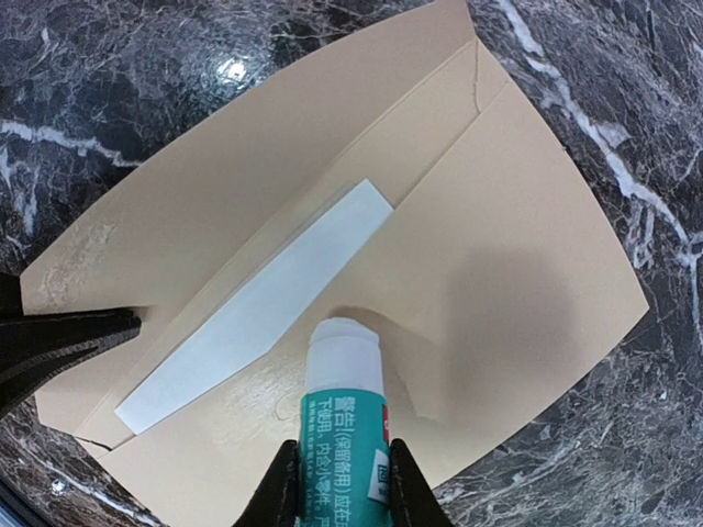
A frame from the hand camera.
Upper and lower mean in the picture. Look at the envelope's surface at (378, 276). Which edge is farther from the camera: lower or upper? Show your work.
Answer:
Normal (right, down, forward): x=-0.02, y=0.20, z=-0.98
Result: the lower edge
